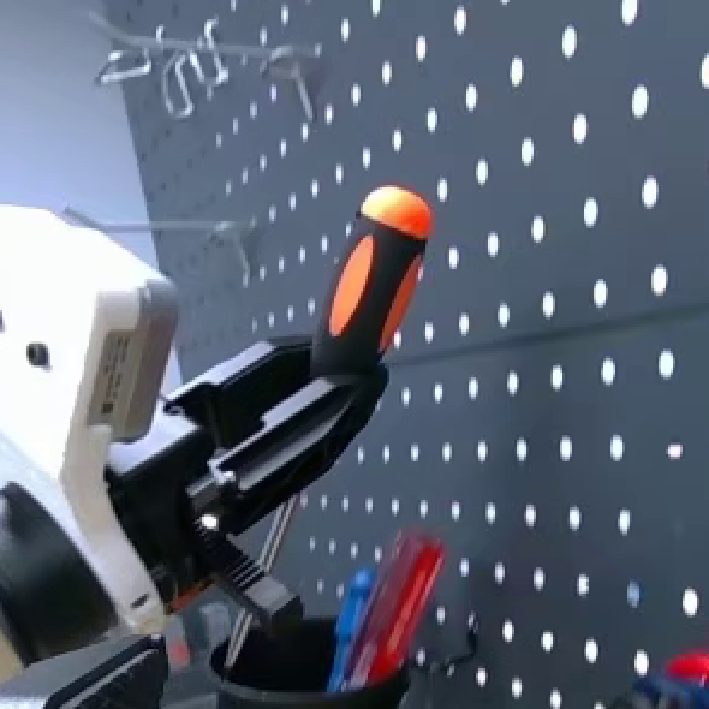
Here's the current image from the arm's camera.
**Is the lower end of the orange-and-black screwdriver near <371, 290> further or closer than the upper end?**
Further

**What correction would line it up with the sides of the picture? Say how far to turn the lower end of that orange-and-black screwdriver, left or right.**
Turn it 20 deg right

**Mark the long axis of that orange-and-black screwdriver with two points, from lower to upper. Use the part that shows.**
<337, 385> and <407, 190>

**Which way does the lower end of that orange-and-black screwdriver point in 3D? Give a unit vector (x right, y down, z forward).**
(-0.33, 0.88, 0.35)

